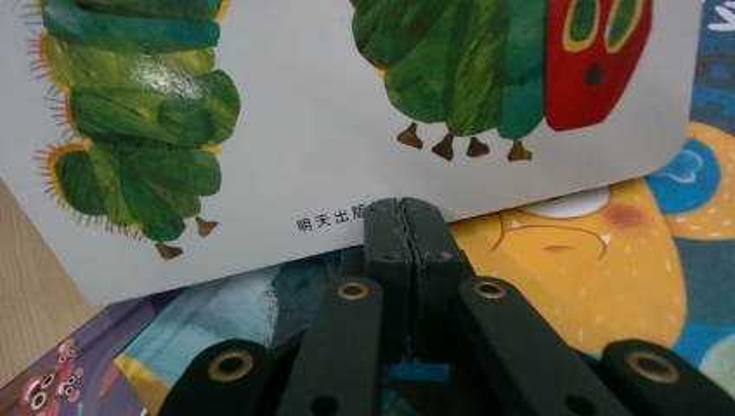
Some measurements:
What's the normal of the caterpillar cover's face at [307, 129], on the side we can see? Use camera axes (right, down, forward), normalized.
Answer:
x=0.04, y=0.36, z=-0.93
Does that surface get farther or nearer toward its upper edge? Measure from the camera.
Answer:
nearer
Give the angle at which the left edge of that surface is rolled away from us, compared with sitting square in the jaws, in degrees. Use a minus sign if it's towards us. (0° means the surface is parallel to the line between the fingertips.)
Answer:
-2
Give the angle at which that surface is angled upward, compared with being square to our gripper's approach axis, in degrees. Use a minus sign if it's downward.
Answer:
-3
